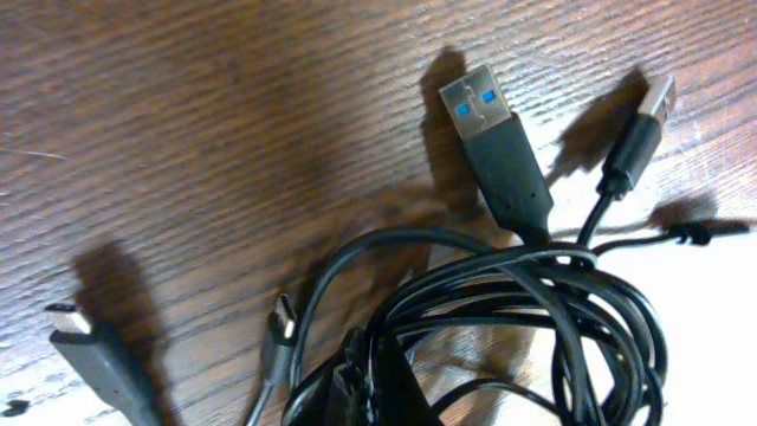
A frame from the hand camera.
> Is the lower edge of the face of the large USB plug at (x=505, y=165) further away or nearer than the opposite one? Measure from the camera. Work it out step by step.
Normal (right, down, forward): x=0.04, y=0.35, z=-0.94
Result: further away
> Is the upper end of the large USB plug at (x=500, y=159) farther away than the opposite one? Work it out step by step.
Ends: upper (x=463, y=75); lower (x=536, y=244)
Axis, lower to upper (right, down, forward): x=-0.48, y=-0.81, z=-0.33
Result: no
